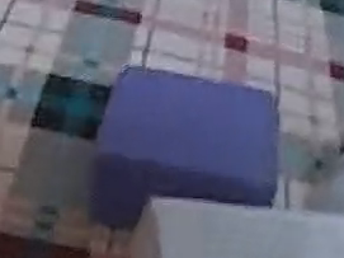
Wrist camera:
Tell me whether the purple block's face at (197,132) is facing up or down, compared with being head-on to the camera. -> Up.
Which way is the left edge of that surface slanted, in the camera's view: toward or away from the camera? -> Toward.
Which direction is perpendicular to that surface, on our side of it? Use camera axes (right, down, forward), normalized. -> [0.17, -0.79, -0.59]
